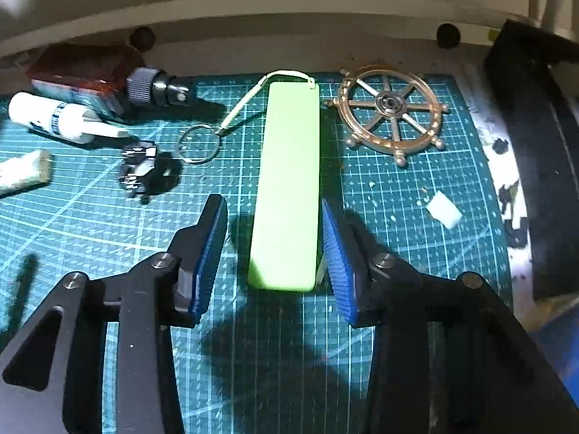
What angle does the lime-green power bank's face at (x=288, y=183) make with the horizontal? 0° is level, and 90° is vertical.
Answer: 3 degrees
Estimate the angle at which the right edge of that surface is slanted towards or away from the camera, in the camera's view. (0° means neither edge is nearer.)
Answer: Towards the camera by 1 degree
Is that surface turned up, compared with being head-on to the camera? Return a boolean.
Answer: True
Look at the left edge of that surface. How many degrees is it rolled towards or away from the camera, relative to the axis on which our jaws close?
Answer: Away from the camera by 4 degrees
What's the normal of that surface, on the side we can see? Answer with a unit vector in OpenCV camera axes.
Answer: (0.00, -0.32, -0.95)
